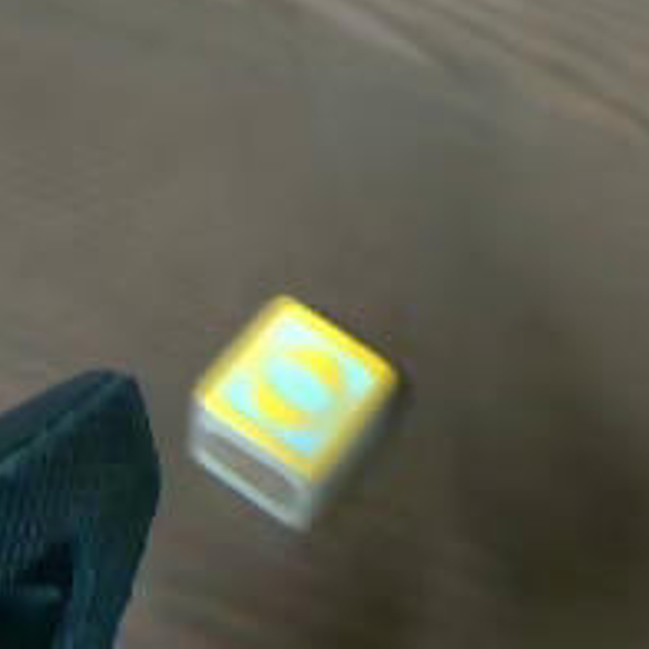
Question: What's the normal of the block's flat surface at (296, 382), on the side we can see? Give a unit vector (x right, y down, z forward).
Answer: x=0.05, y=-0.43, z=-0.90

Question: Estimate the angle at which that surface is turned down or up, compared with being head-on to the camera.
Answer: up by 23 deg

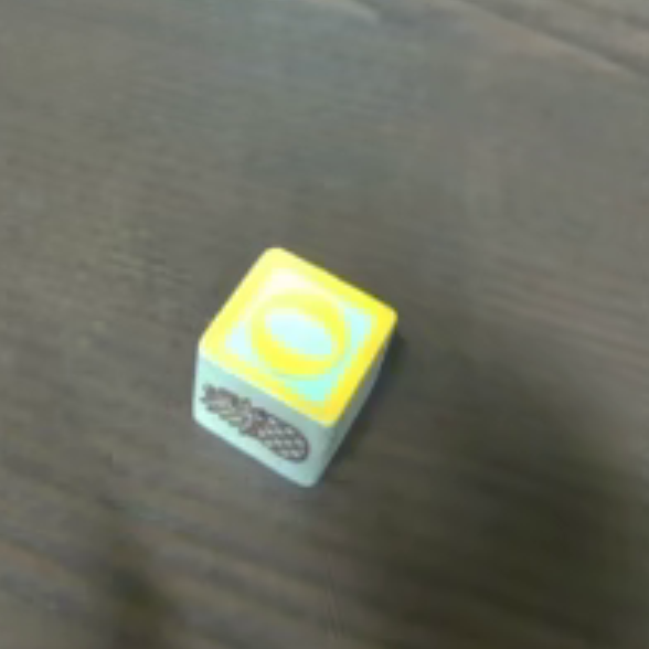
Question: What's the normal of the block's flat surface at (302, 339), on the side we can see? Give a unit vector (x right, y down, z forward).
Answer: x=0.09, y=-0.48, z=-0.88

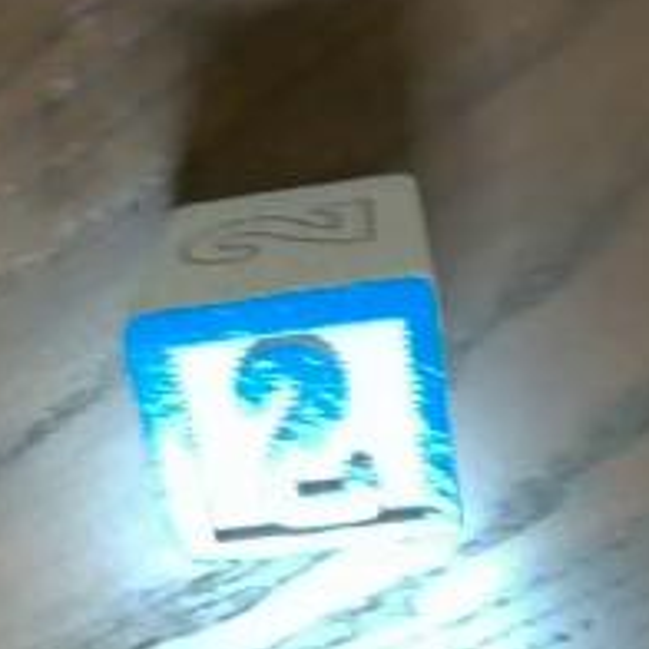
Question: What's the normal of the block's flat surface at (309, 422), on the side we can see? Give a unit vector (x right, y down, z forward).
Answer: x=-0.02, y=0.43, z=-0.90

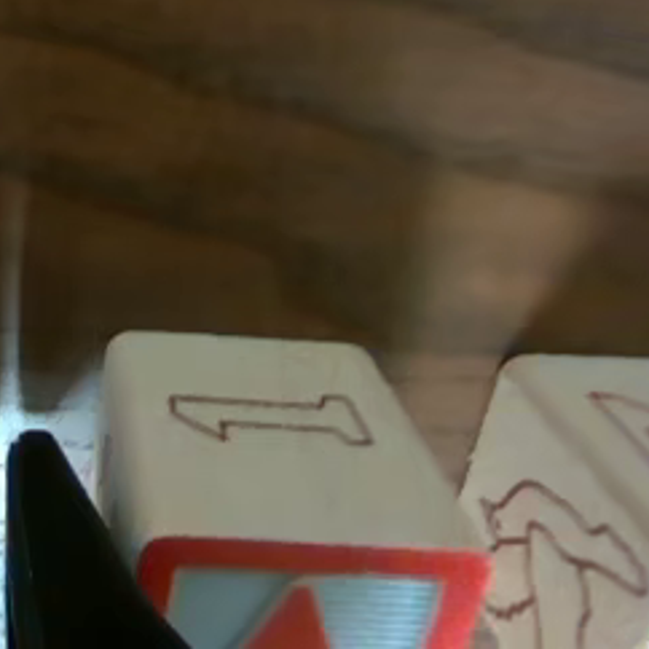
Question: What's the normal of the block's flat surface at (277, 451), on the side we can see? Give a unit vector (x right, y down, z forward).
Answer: x=0.21, y=-0.81, z=-0.55

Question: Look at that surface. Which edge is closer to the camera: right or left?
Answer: the left edge

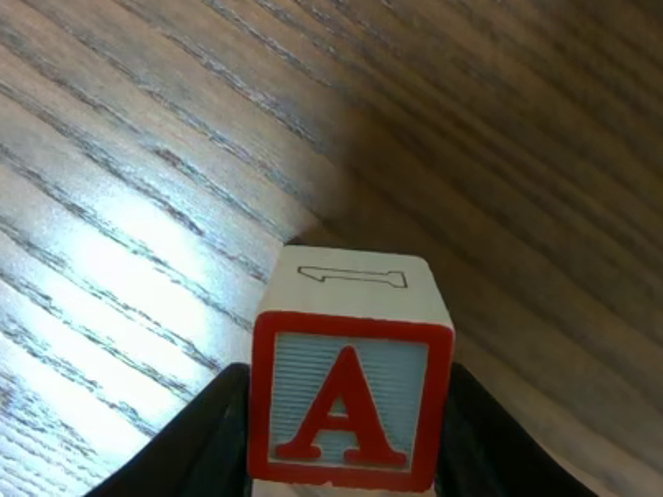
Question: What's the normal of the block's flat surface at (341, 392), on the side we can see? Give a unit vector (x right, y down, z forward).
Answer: x=-0.01, y=0.20, z=-0.98

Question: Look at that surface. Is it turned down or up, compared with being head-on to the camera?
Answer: down

